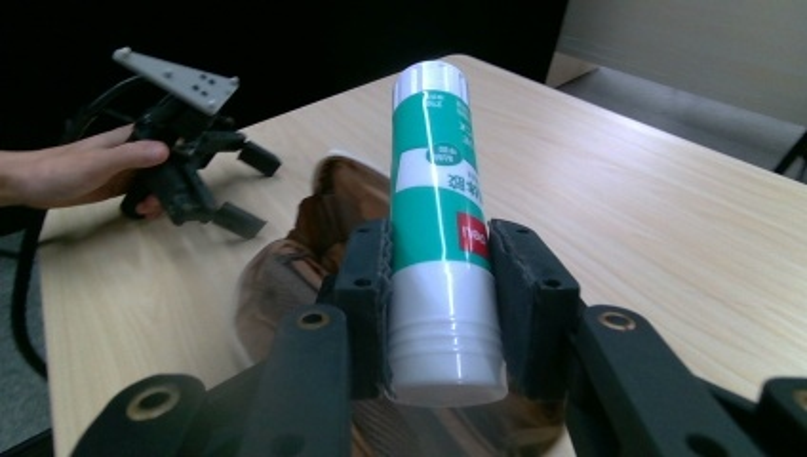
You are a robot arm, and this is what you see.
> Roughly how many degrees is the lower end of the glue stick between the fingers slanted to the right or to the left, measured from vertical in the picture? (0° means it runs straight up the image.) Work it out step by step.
Ends: lower <451, 407>; upper <426, 61>
Result: 4 deg to the right
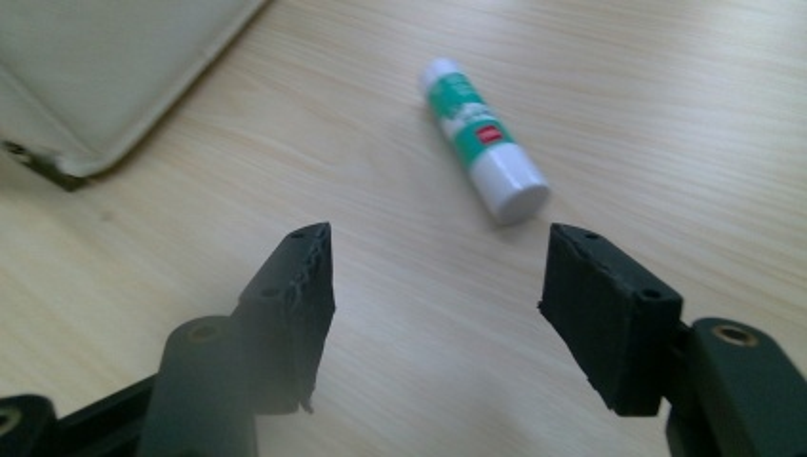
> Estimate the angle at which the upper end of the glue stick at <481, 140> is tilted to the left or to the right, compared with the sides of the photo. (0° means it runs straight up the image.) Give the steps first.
Ends: upper <431, 63>; lower <530, 216>
Result: 33 deg to the left
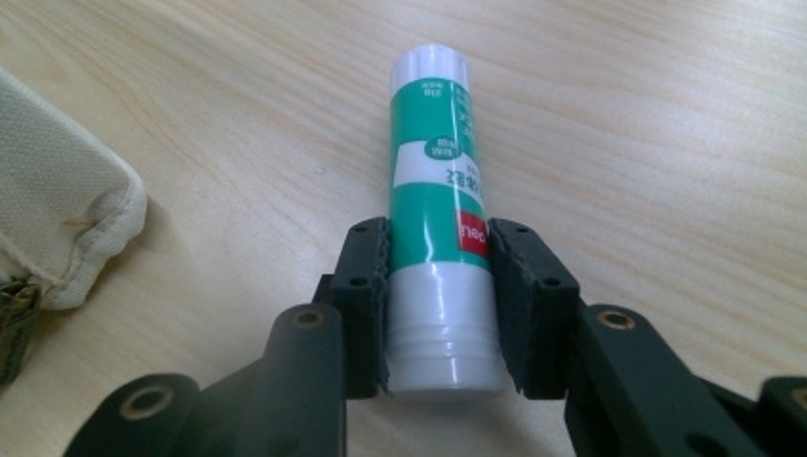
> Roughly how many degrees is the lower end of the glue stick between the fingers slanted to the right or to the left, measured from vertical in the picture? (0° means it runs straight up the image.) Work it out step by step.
Ends: lower <449, 400>; upper <425, 45>
Result: 4 deg to the right
